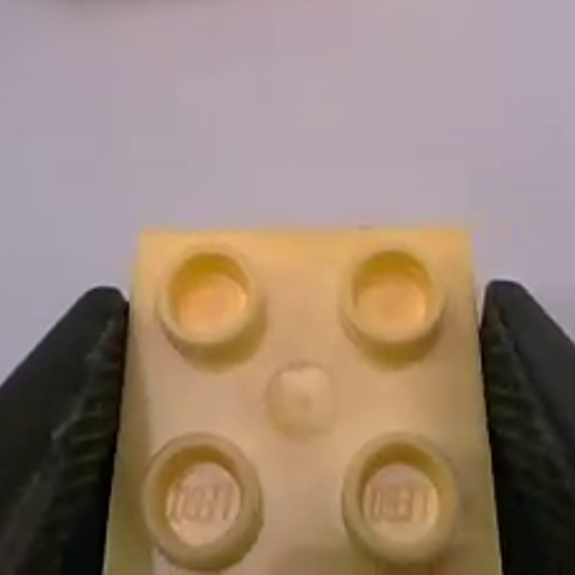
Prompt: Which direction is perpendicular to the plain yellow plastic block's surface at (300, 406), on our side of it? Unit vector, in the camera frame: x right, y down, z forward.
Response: (-0.02, -0.29, -0.96)

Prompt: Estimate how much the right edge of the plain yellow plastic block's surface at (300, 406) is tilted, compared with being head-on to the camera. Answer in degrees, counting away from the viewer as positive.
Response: -1

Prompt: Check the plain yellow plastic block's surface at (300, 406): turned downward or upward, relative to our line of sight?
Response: up

